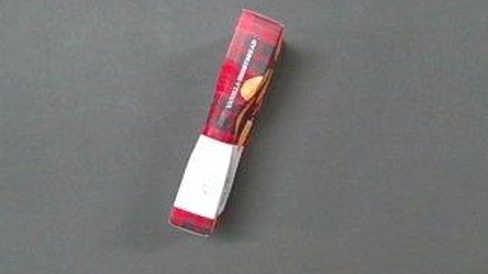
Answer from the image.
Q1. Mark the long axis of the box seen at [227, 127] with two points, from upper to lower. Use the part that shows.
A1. [267, 17] and [188, 231]

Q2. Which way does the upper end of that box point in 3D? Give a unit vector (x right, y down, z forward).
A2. [0.35, -0.93, -0.07]

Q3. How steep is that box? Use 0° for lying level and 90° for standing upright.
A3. 3°

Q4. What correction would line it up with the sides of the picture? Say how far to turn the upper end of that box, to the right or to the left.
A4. turn it 20° left

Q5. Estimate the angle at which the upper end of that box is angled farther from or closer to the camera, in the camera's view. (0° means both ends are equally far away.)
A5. 4° closer

